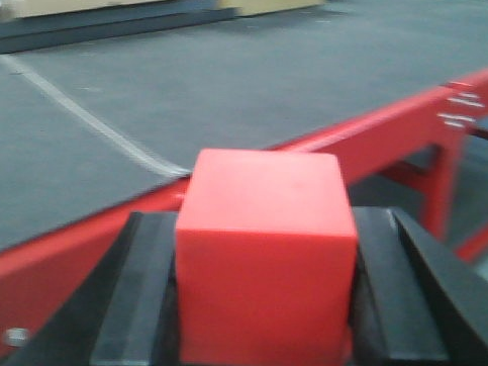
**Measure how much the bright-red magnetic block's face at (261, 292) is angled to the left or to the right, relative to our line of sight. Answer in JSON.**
{"direction": "right", "degrees": 2}

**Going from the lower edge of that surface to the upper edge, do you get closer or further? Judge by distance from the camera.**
Closer

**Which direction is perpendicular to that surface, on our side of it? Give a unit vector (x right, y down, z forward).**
(0.00, 0.49, -0.87)

